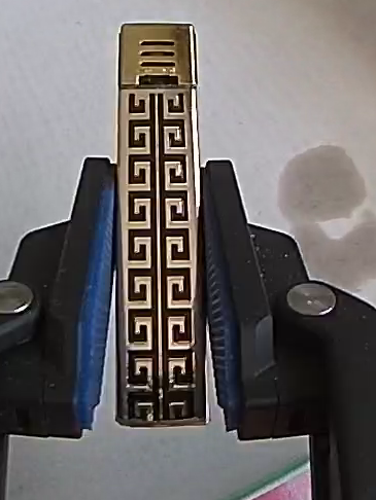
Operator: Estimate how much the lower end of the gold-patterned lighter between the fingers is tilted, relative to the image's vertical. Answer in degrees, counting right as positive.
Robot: 1
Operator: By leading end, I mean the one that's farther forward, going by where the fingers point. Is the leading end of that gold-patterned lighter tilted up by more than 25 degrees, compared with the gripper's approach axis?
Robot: yes
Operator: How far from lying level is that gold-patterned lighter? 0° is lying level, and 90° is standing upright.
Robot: 6 degrees
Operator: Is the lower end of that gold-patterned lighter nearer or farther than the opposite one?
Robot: nearer
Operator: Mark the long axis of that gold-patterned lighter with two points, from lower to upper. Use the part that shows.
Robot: x=163, y=425 and x=156, y=23
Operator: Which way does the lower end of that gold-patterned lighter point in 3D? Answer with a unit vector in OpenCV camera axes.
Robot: x=0.04, y=0.97, z=-0.25
